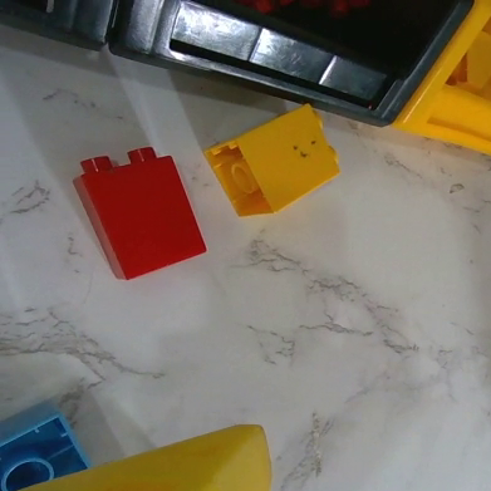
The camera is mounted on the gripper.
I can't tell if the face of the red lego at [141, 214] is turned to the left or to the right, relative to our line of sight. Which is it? right
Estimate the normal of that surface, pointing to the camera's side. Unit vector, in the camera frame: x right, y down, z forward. (0.42, -0.01, -0.91)
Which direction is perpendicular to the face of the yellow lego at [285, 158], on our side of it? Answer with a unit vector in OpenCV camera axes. (0.44, -0.02, -0.90)
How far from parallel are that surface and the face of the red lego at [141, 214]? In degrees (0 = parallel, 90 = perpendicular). 1°
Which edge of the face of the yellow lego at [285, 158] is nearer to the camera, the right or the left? left
